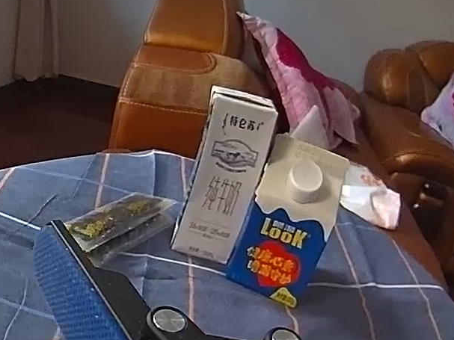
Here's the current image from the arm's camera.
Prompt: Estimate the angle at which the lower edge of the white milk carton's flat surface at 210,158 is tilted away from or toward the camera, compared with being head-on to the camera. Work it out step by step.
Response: Normal (right, down, forward): (0.04, 0.36, -0.93)
Result: away by 19 degrees

